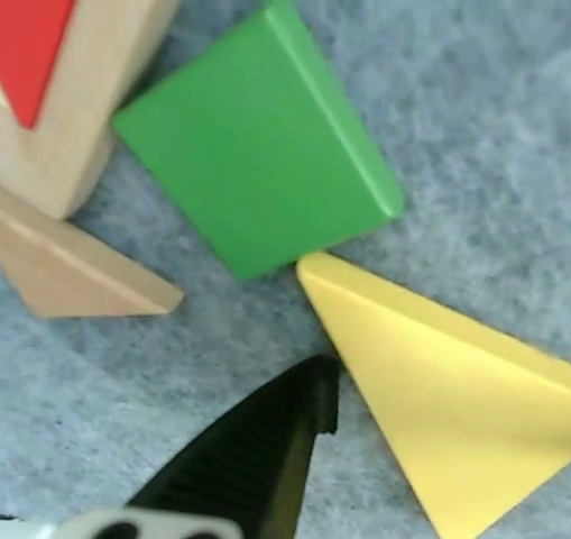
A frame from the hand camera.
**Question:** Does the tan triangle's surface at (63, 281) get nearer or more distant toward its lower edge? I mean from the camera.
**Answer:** More distant

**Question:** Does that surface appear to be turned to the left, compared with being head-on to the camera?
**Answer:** Yes

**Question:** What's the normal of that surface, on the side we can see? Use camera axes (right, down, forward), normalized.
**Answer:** (-0.34, 0.56, -0.75)

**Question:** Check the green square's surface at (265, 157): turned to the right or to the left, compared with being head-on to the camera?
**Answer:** Left

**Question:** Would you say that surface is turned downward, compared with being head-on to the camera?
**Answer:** Yes

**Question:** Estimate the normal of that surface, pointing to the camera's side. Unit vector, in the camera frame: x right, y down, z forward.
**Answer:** (-0.33, 0.56, -0.76)

